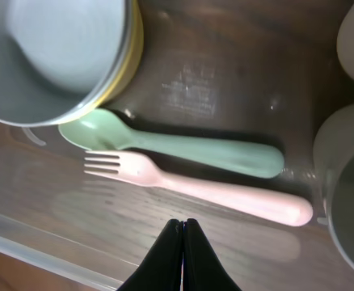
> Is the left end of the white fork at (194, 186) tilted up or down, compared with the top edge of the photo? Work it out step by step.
Ends: left (85, 157); right (311, 217)
Result: up
